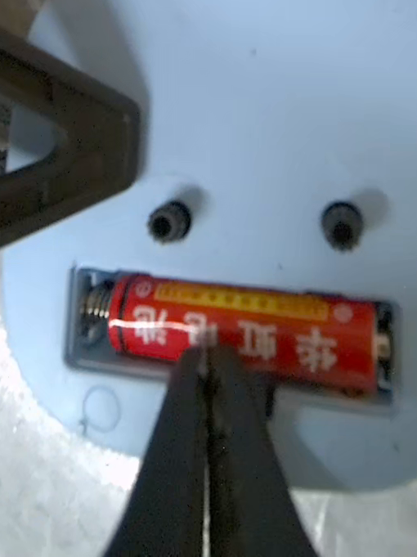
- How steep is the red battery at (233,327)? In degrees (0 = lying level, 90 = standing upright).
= 1 degree
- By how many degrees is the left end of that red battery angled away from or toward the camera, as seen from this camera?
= away from the camera by 10 degrees
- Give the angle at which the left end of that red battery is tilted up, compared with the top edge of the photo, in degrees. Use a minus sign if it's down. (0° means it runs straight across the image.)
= 10
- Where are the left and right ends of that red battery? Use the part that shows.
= (83,302) and (391,354)
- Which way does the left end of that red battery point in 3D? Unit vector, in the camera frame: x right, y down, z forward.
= (-0.97, -0.12, 0.21)
